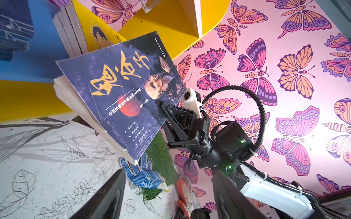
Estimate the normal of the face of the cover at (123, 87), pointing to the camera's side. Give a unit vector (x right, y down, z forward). [0.74, -0.20, -0.64]
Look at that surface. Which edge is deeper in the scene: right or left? Right
